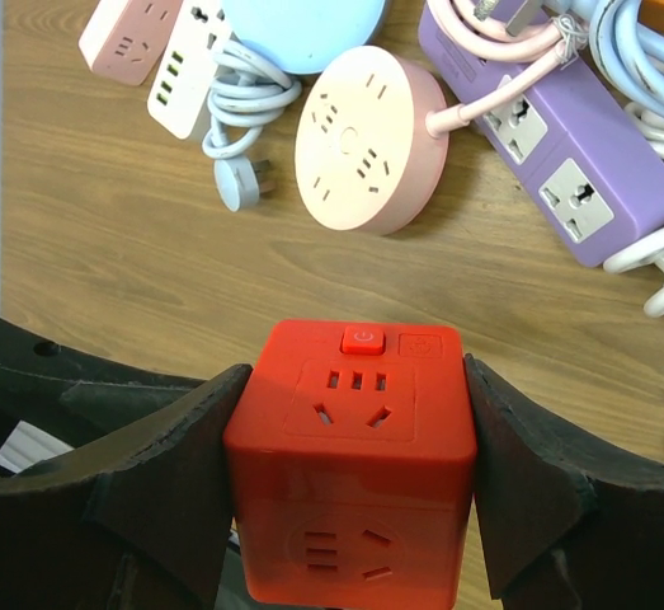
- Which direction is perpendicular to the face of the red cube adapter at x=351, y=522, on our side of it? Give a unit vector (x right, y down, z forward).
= (-0.15, 0.44, -0.88)
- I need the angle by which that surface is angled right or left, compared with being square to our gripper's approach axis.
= Left by 5 degrees
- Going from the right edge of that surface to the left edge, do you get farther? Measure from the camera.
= Yes
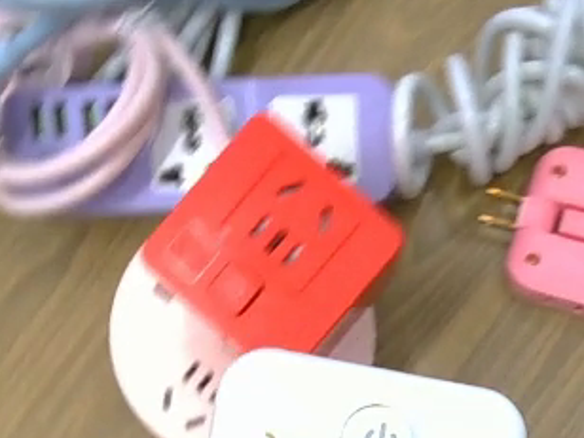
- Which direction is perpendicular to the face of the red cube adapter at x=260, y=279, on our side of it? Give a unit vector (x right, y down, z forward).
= (-0.11, -0.26, -0.96)
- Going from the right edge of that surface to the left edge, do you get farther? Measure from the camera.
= Yes
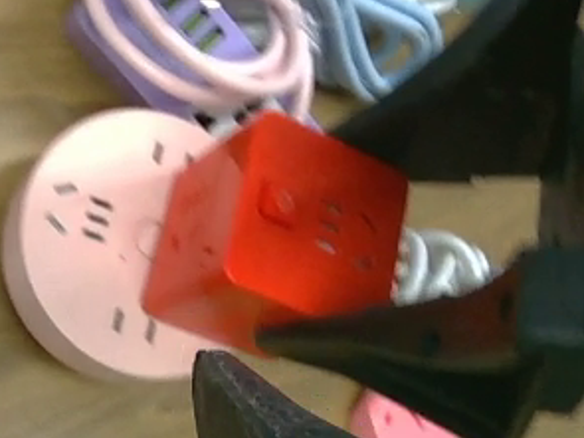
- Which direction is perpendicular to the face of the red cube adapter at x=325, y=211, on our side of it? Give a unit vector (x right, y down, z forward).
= (0.56, -0.27, -0.79)
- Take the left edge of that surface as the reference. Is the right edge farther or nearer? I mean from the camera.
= Farther
